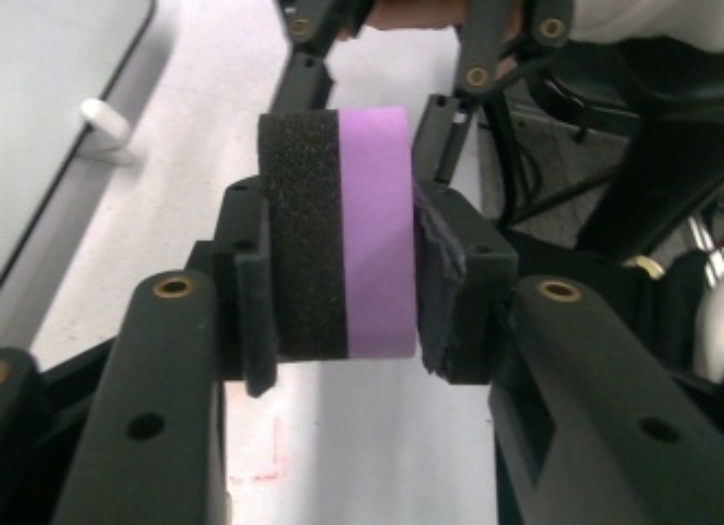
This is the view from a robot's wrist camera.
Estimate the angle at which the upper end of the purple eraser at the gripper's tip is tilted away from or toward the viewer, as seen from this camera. toward the viewer by 1 degree
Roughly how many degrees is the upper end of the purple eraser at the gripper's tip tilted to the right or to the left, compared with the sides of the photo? to the left by 2 degrees
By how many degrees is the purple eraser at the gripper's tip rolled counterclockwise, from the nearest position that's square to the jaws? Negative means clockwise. 2
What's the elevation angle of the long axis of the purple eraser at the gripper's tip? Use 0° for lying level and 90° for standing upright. 34 degrees
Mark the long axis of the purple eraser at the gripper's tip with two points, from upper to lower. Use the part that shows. column 374, row 107 and column 381, row 357
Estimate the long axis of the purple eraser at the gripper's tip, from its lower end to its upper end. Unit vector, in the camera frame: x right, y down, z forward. [-0.03, -1.00, -0.08]
